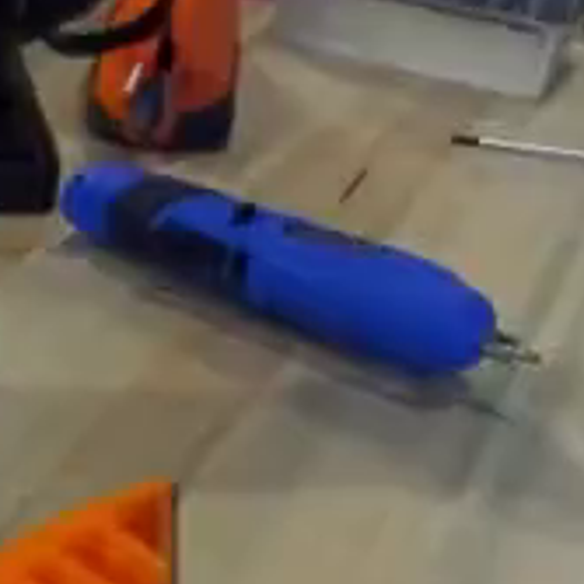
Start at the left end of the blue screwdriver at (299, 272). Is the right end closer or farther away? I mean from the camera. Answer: Closer
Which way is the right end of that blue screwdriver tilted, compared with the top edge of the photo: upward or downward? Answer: Downward
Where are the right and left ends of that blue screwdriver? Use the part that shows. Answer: (535, 361) and (66, 184)
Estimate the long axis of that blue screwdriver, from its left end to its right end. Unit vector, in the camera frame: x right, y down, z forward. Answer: x=0.86, y=0.33, z=-0.39
